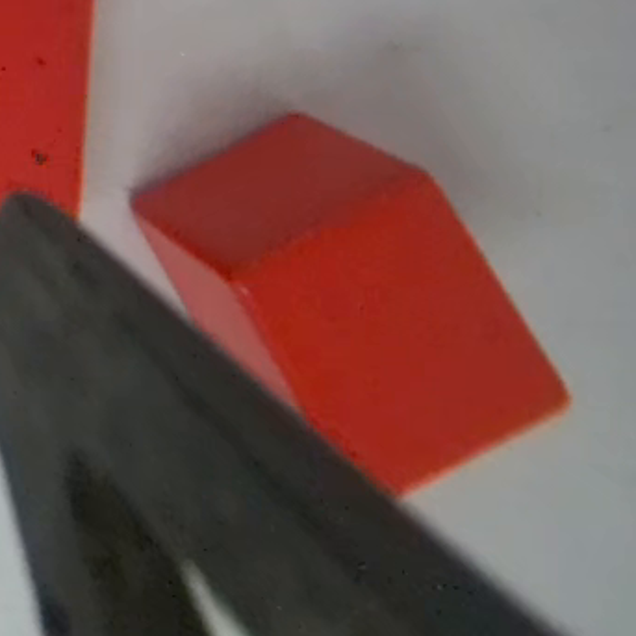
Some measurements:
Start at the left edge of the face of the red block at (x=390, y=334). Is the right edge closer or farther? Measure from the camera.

farther

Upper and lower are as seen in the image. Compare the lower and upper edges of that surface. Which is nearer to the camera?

the upper edge

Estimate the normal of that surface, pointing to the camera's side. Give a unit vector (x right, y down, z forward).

(0.47, 0.32, -0.82)

